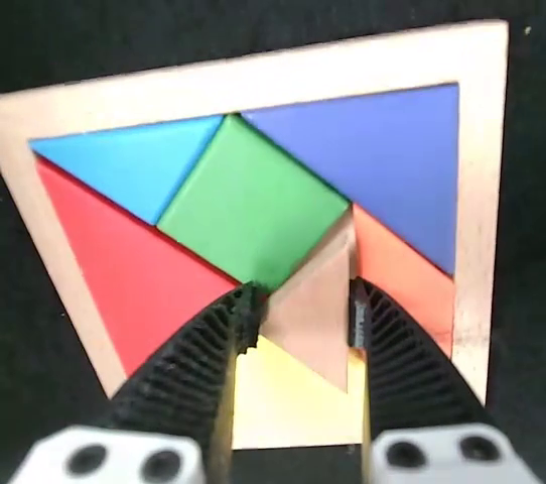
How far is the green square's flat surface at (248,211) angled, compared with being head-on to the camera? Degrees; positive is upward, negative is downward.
-25
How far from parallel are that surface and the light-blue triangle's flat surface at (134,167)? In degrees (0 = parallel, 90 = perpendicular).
1 deg.
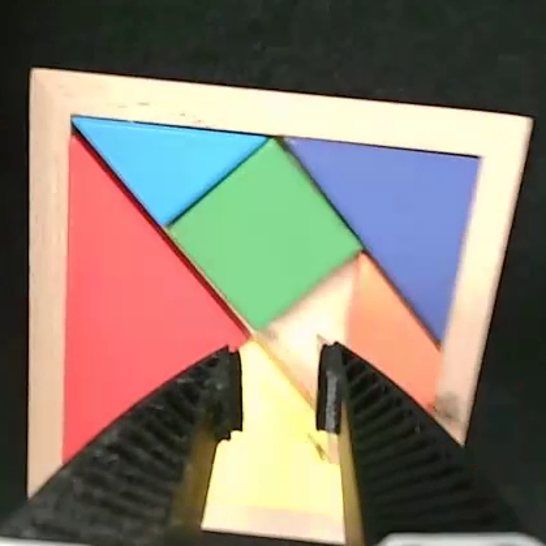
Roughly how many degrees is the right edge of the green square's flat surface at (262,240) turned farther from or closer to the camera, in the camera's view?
Closer by 3 deg.
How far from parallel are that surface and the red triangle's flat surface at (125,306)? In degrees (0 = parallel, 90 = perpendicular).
2 deg.
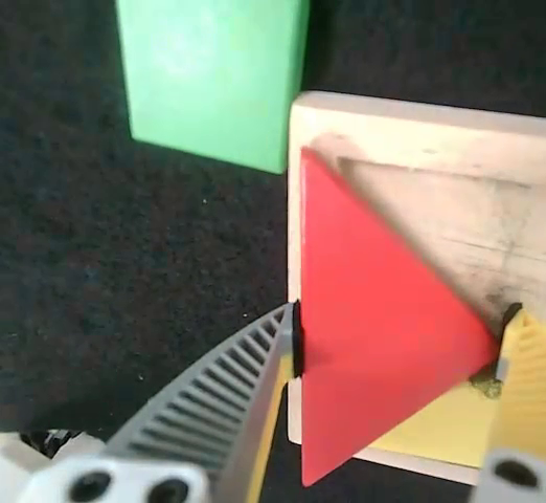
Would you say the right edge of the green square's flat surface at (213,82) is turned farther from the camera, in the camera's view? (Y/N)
N
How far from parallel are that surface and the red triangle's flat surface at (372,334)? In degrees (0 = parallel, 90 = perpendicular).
16 deg.
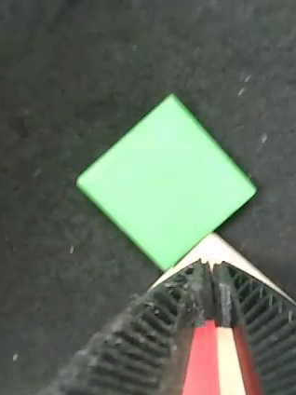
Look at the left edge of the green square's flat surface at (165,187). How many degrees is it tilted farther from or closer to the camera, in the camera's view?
Farther by 3 deg.
